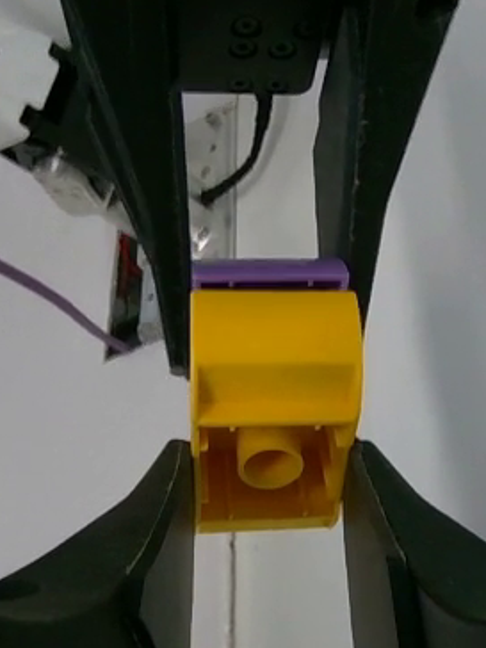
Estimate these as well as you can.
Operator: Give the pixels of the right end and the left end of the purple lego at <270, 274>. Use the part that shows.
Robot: <348, 274> and <192, 274>
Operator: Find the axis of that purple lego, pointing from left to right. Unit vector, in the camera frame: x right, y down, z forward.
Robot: [0.99, -0.02, 0.13]
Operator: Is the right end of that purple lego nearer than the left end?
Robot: no
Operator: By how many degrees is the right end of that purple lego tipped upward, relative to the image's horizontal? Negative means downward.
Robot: 0
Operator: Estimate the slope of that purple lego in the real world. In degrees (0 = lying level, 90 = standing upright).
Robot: 44 deg
